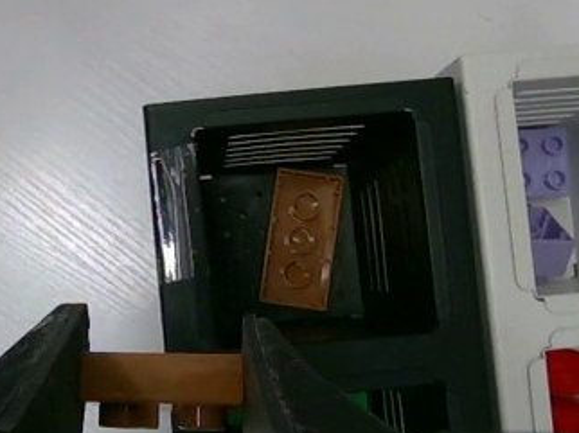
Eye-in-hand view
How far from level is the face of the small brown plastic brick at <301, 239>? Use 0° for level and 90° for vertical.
1°.

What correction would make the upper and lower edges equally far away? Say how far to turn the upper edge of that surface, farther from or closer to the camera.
Turn it closer to the camera by 5°.

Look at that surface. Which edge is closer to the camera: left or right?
Left.

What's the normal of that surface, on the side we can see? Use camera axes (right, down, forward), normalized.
(0.12, -0.11, -0.99)

